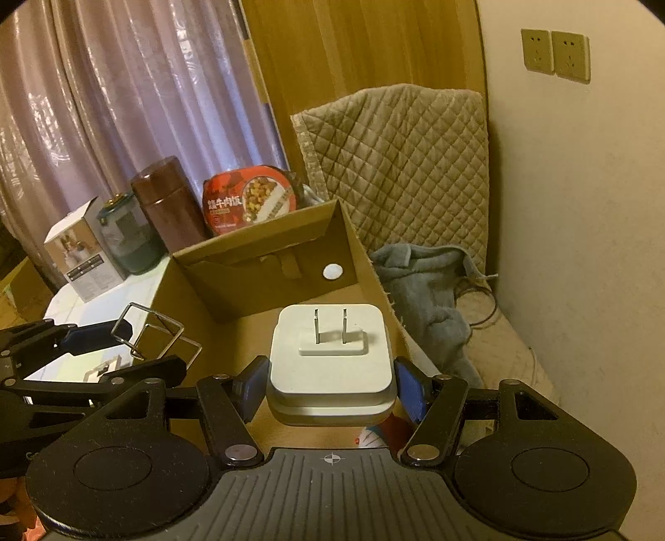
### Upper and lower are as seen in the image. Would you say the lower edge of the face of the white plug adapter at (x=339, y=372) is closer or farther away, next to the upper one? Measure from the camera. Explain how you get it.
Normal (right, down, forward): [-0.04, -0.79, -0.62]
Result: Closer.

